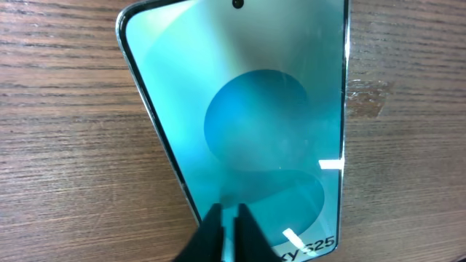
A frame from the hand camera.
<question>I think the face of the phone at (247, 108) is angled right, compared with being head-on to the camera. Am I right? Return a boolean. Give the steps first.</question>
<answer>Normal (right, down, forward): [0.21, 0.47, -0.86]
Result: True</answer>
